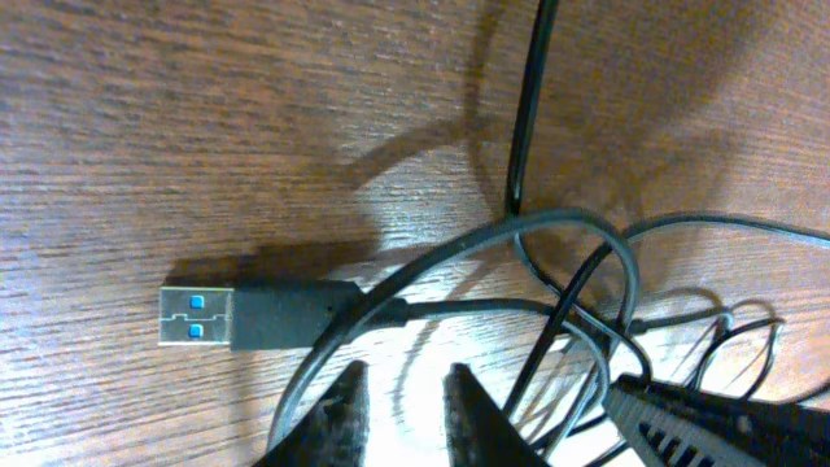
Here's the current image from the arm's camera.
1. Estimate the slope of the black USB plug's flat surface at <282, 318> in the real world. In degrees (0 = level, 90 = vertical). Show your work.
Normal (right, down, forward): (0.34, 0.33, -0.88)
Up: (0.40, 0.51, -0.77)
Result: 12°
